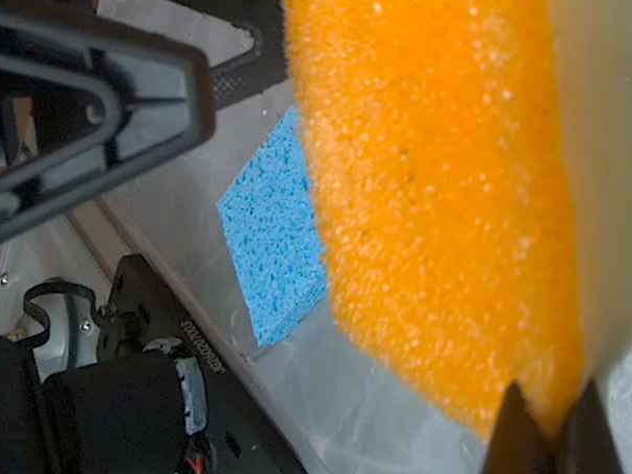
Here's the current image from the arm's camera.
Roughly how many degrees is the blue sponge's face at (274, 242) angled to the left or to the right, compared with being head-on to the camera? 56° left
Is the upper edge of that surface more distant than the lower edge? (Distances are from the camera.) no
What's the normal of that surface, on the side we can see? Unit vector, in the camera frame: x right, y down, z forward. x=-0.80, y=0.10, z=-0.59
